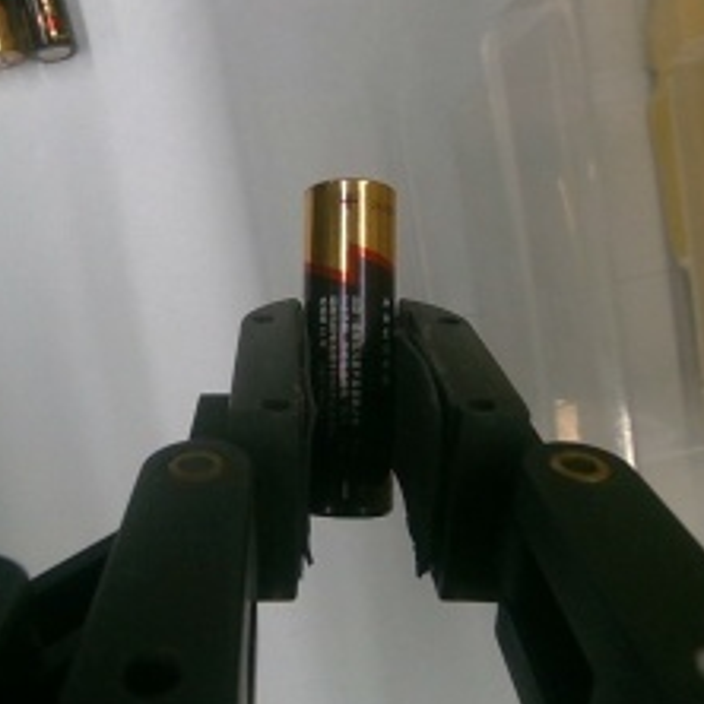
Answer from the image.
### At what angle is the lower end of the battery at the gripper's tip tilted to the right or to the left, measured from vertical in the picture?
0°

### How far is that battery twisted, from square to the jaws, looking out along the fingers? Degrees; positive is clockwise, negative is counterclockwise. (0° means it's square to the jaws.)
-1

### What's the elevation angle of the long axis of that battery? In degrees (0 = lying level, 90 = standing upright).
5°

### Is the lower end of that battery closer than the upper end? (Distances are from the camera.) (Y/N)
N

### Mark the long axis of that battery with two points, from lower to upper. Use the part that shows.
(x=353, y=516) and (x=355, y=179)

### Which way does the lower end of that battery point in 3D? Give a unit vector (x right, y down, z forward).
[-0.01, 0.98, 0.20]

